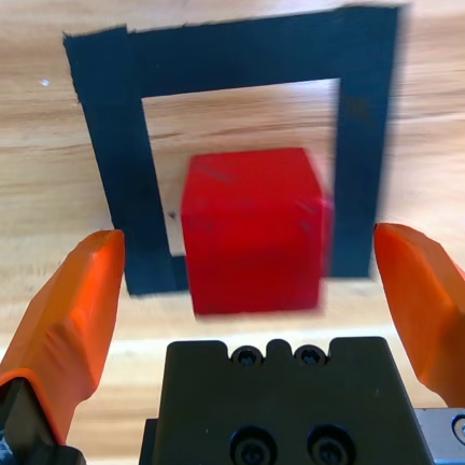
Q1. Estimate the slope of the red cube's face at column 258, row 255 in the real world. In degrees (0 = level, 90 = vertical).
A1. 7 degrees

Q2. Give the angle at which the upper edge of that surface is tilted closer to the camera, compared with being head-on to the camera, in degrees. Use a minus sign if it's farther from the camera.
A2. 28

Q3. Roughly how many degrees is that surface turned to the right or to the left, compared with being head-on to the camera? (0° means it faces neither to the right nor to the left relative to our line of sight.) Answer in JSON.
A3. {"direction": "right", "degrees": 5}

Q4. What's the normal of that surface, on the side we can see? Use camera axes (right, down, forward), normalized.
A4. (0.02, 0.43, -0.90)

